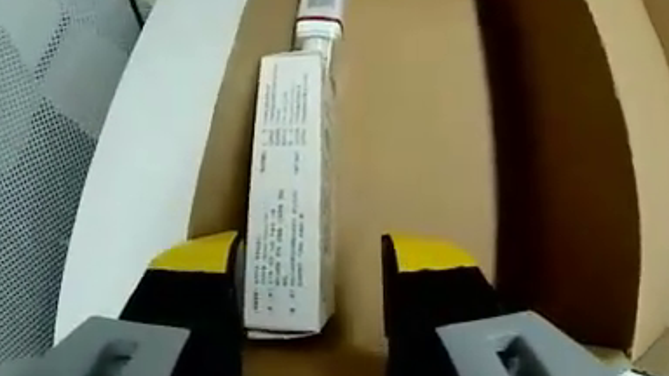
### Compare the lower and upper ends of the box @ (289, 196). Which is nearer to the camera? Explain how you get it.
Ends: upper (292, 51); lower (287, 338)
Axis, lower to upper (right, down, forward): (-0.02, -0.98, 0.21)
Result: the lower end

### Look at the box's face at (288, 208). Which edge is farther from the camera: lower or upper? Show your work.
Normal (right, down, forward): (-0.01, -0.21, -0.98)
Result: the upper edge

